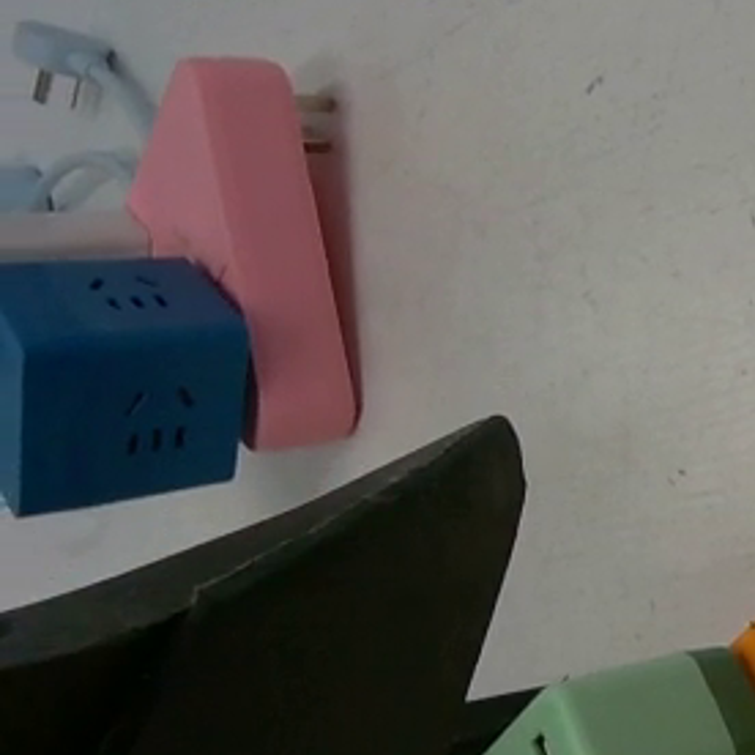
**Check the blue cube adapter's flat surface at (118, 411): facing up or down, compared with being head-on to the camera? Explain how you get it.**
Normal (right, down, forward): x=0.43, y=0.42, z=-0.80
Result: down

